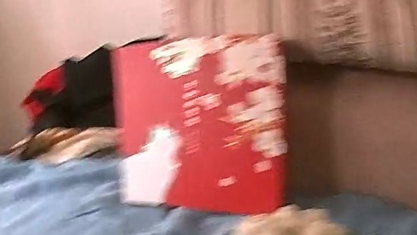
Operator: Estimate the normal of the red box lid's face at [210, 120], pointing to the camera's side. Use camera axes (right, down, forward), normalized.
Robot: x=-0.35, y=0.01, z=-0.94
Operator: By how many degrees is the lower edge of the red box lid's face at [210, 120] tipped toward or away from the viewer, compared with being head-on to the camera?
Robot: 1° away.
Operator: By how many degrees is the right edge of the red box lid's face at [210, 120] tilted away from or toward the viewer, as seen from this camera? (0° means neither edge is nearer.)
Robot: 20° toward.
